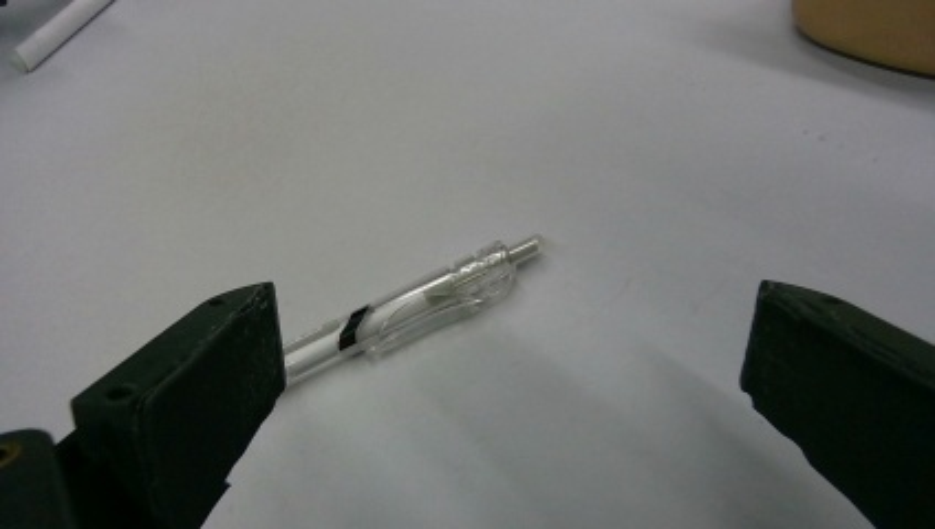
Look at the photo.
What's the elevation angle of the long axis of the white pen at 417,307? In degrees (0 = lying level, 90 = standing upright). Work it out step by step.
Ends: left 281,369; right 544,248
Axis, right to left (right, down, forward): [-0.91, 0.42, -0.07]
Up: [-0.20, -0.53, -0.82]
Result: 1°
